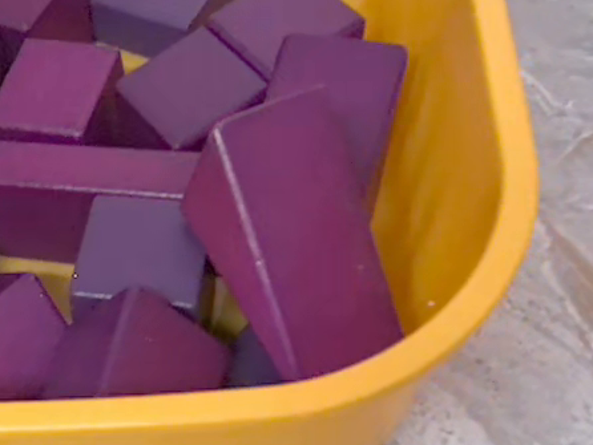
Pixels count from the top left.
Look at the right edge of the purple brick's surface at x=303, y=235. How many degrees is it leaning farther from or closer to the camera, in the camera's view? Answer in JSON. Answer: {"direction": "farther", "degrees": 31}
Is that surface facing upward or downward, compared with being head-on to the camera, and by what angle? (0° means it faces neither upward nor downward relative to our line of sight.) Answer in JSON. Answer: {"direction": "up", "degrees": 11}
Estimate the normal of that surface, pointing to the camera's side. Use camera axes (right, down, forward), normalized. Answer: x=0.50, y=-0.18, z=-0.85
